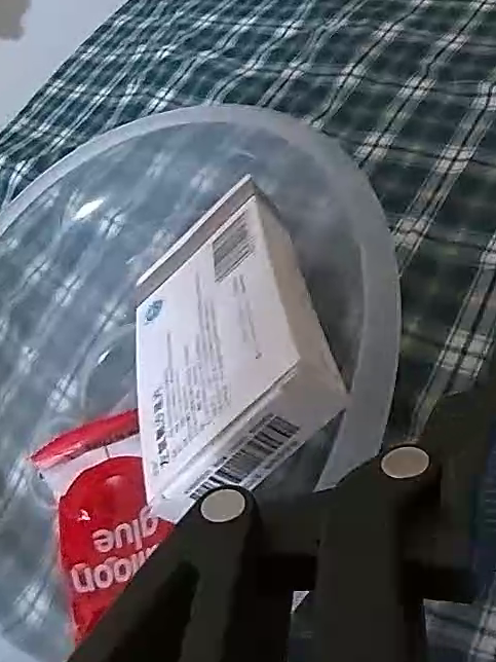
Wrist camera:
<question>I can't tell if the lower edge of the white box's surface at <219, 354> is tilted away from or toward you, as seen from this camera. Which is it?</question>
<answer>Toward</answer>
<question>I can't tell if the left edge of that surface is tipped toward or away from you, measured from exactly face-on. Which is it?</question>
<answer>Away</answer>
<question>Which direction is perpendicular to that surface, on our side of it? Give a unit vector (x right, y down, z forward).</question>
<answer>x=-0.69, y=-0.51, z=-0.51</answer>
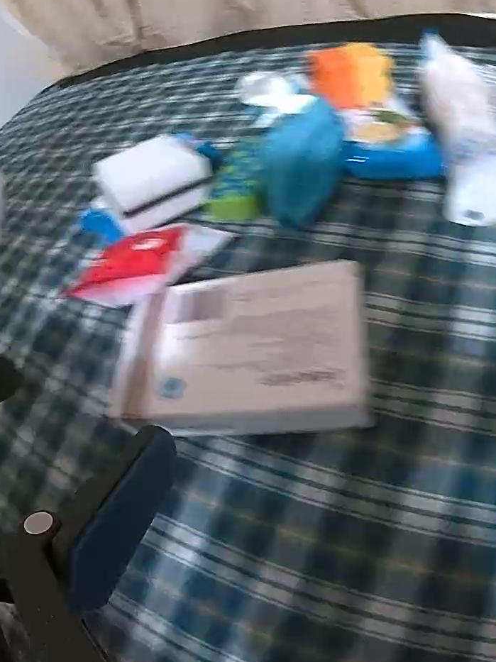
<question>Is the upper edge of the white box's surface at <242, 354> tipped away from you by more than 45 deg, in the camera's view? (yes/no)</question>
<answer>No</answer>
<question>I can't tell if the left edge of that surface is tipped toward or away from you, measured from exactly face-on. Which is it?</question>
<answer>Away</answer>
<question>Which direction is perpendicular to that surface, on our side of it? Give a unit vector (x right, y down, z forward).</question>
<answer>x=-0.35, y=-0.53, z=-0.77</answer>
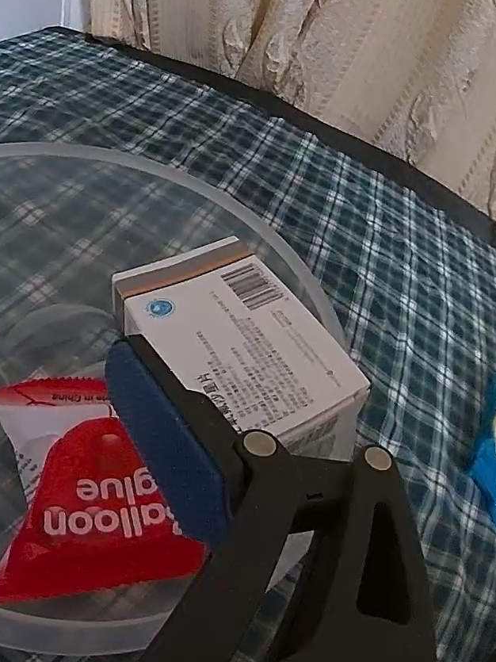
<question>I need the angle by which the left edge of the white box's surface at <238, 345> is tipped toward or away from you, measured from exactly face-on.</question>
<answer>Toward by 7 deg</answer>
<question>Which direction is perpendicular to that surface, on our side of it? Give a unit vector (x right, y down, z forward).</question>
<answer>x=0.10, y=-0.72, z=-0.68</answer>
